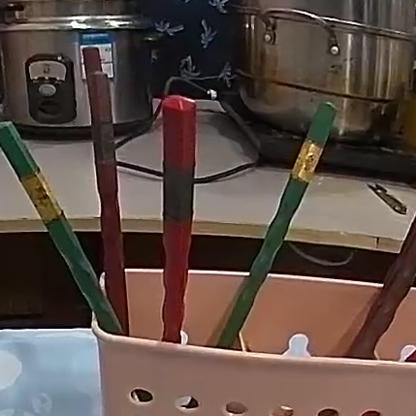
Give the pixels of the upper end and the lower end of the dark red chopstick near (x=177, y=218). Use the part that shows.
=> (x=178, y=95) and (x=171, y=342)
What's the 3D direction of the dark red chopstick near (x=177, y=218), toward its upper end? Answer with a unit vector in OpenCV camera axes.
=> x=0.08, y=-0.77, z=-0.64
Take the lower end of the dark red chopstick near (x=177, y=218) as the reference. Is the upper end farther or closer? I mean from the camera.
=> closer
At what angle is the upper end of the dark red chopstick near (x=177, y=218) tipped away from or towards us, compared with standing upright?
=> 19 degrees towards
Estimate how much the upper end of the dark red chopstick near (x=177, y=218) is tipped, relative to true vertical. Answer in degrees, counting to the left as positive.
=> -1
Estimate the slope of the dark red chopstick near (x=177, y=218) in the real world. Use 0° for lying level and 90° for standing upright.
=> 71 degrees
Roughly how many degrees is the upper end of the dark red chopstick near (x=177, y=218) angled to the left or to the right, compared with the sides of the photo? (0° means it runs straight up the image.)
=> 2 degrees right
